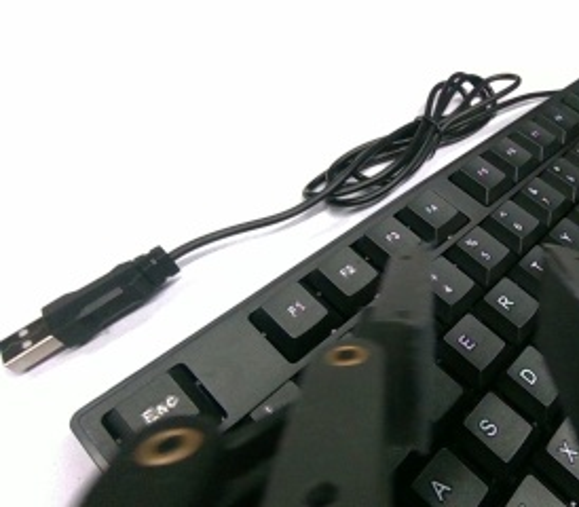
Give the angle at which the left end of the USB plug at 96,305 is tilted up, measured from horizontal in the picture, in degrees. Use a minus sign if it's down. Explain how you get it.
Ends: left 4,363; right 170,257
Result: -32
